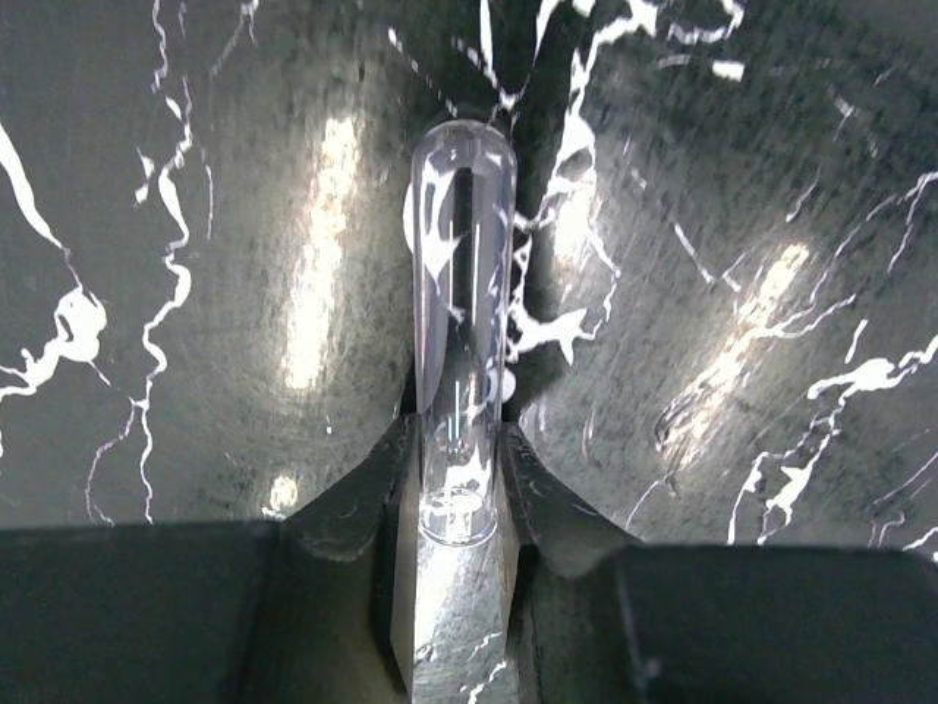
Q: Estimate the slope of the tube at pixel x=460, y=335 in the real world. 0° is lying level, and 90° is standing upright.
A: 1°
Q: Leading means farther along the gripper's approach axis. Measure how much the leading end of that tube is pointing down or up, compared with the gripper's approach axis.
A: 72° up
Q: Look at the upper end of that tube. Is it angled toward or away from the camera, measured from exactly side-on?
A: Toward the camera
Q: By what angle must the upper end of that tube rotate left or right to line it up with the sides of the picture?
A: Turn it 2° left
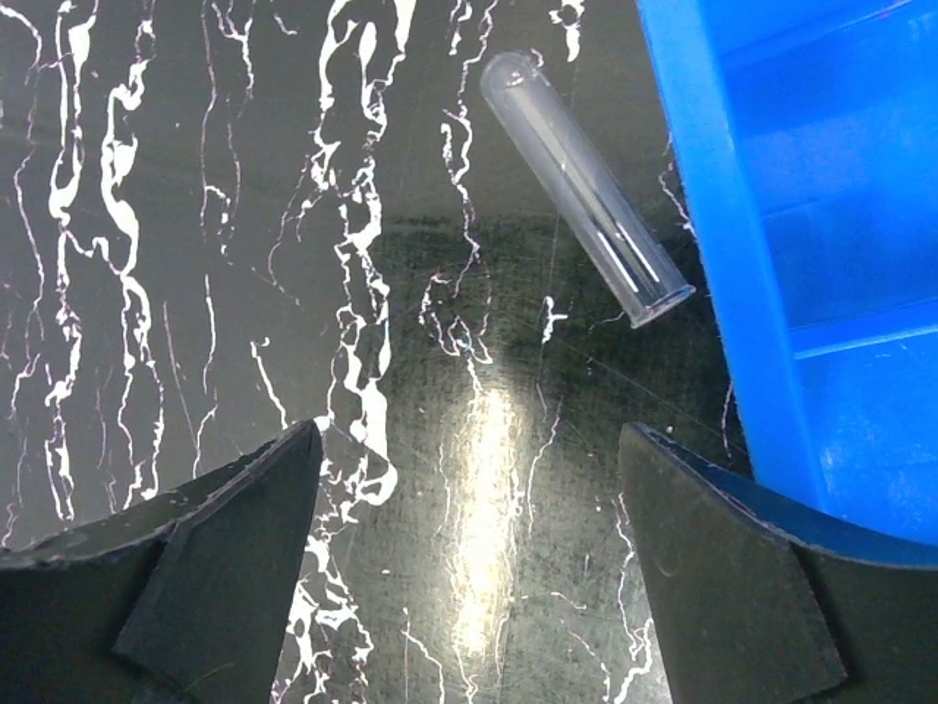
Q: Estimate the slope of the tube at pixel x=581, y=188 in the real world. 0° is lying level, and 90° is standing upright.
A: 0°
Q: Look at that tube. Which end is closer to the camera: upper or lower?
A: The lower end
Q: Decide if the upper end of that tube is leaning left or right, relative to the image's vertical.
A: Left
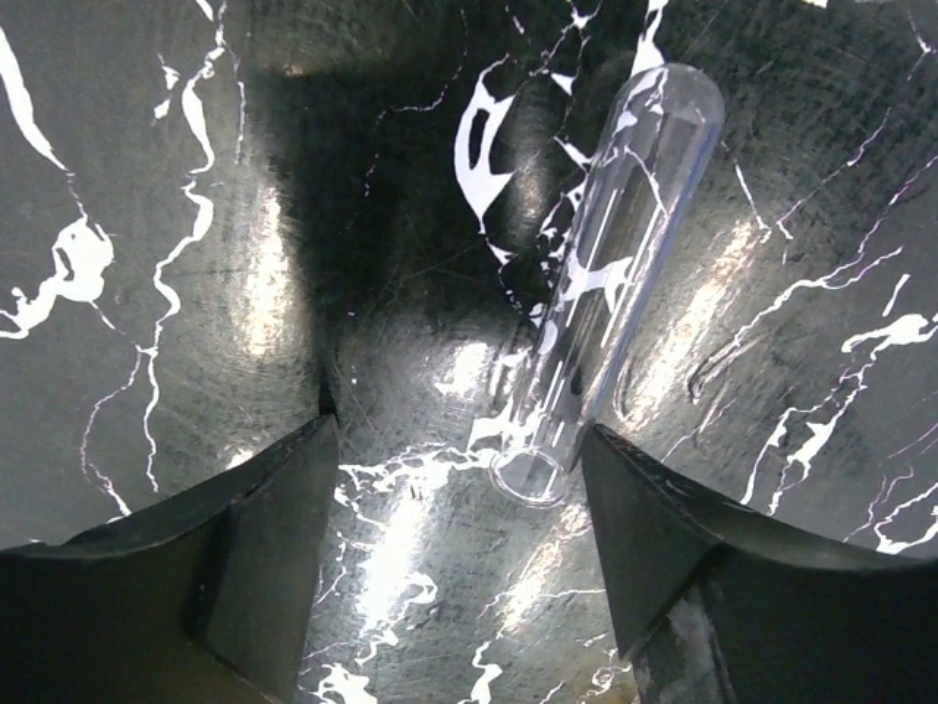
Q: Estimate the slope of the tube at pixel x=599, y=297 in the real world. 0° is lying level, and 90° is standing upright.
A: 0°
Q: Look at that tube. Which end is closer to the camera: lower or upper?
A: The upper end
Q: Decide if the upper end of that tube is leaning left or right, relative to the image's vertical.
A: Right
